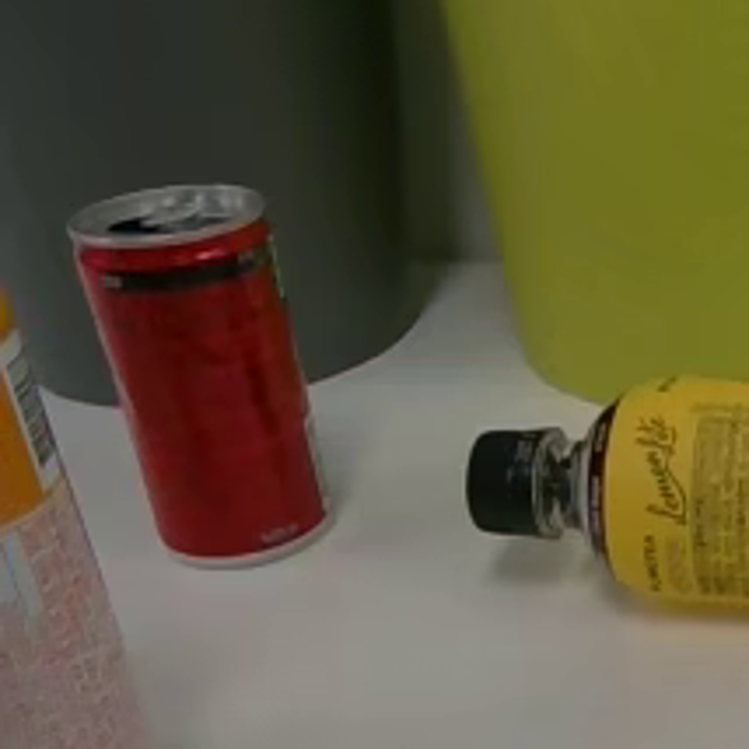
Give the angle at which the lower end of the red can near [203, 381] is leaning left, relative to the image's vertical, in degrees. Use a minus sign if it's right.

-14

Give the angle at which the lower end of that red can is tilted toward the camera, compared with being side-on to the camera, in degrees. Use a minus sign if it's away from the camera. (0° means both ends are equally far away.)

-21

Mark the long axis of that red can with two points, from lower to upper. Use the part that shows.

[249, 564] and [156, 189]

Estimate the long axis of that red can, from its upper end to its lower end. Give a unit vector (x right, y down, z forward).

x=0.15, y=0.92, z=0.36

